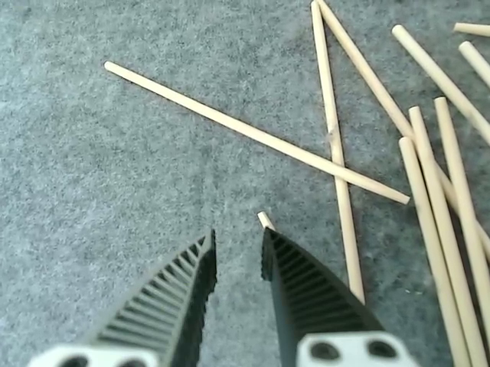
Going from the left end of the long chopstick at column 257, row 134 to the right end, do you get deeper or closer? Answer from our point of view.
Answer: closer
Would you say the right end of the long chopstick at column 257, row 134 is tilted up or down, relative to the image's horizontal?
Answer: down
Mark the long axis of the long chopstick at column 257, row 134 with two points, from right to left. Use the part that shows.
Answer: column 407, row 203 and column 104, row 64
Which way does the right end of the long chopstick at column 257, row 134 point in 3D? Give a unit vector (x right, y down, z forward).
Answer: x=0.84, y=0.44, z=-0.33
